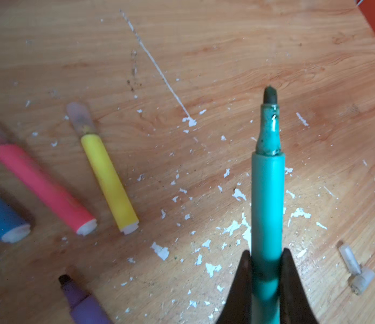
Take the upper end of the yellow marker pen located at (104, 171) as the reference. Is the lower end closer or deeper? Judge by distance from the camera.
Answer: closer
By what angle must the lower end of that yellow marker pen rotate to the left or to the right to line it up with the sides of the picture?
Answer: turn it 24° left
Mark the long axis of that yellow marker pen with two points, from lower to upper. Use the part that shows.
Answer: (132, 232) and (73, 102)
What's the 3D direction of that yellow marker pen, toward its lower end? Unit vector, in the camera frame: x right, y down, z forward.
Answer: x=0.44, y=0.86, z=-0.28
